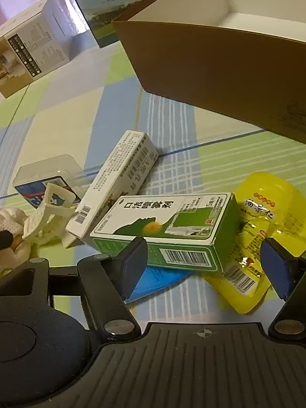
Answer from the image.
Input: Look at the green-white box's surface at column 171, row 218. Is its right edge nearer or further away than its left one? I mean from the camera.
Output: Nearer
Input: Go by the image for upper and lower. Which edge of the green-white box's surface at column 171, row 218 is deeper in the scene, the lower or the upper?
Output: Upper
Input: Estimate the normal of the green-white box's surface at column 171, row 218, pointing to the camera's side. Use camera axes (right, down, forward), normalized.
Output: x=-0.38, y=-0.77, z=-0.51
